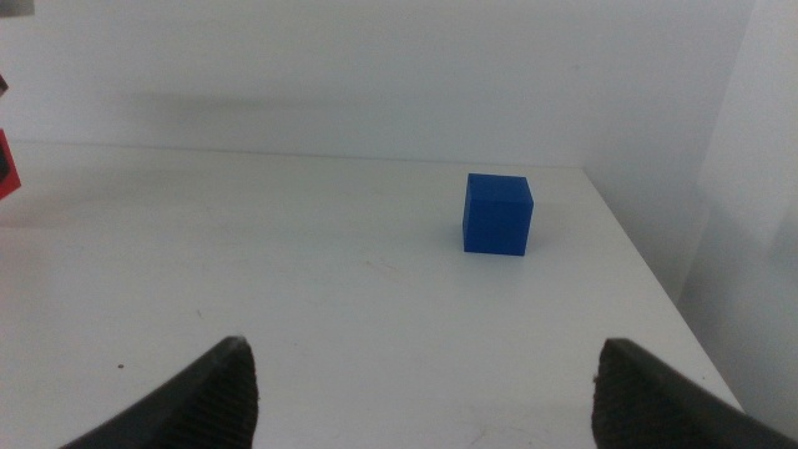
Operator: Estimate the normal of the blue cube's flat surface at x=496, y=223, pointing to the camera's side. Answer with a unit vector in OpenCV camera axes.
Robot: x=-0.08, y=0.49, z=-0.87
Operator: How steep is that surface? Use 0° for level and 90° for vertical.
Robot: 88°
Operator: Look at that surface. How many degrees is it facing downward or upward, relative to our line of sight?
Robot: 29° downward
